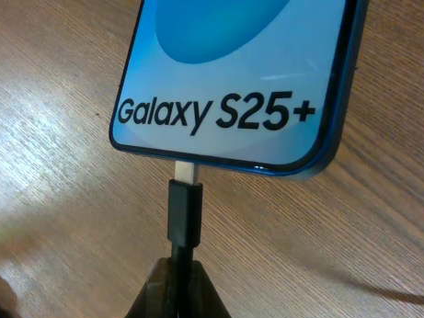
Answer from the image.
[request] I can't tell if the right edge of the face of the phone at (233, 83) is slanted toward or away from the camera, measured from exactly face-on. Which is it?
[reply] toward
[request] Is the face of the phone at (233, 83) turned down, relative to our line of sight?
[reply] no
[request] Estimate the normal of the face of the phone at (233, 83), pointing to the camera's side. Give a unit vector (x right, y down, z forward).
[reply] x=-0.53, y=-0.20, z=-0.82
